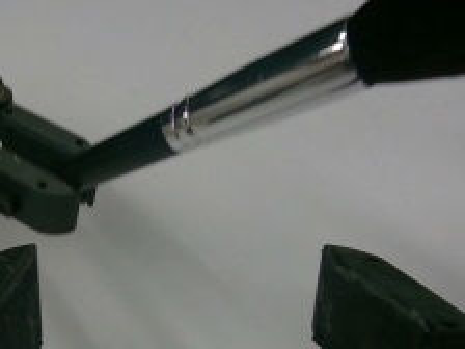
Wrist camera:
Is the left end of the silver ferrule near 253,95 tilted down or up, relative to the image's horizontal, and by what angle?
23° down
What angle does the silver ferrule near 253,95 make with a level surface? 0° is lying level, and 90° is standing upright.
31°
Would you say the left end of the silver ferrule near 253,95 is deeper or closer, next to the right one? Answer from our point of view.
Deeper
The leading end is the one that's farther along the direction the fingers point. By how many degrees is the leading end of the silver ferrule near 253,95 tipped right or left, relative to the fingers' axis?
44° left
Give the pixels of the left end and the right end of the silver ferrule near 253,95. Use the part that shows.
163,133 and 355,51
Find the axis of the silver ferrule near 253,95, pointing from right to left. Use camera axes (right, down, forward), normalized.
[-0.80, 0.22, 0.57]
